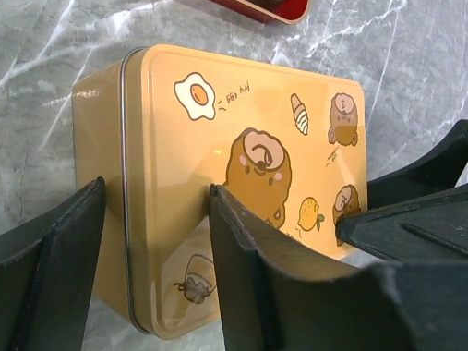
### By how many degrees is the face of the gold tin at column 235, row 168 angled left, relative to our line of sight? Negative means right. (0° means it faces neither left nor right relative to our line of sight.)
-48

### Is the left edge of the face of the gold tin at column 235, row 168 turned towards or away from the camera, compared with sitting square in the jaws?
towards the camera

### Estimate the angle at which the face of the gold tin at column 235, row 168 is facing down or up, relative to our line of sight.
down by 3 deg

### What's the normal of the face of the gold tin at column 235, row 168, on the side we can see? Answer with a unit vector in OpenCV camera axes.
x=0.75, y=0.05, z=-0.67

